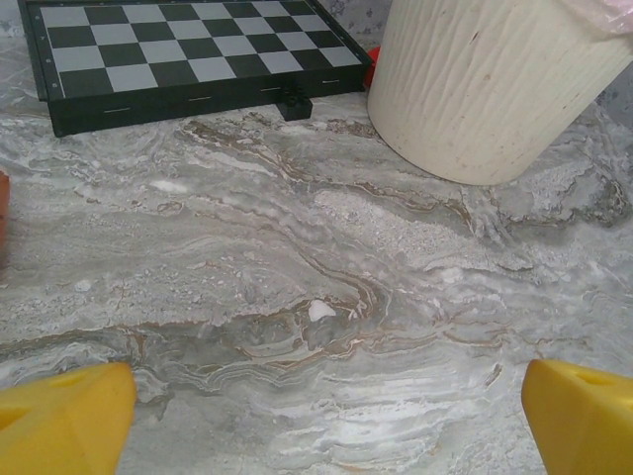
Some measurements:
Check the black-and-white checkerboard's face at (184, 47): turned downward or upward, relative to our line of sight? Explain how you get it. Normal (right, down, forward): (0.18, -0.58, -0.79)
Result: Upward
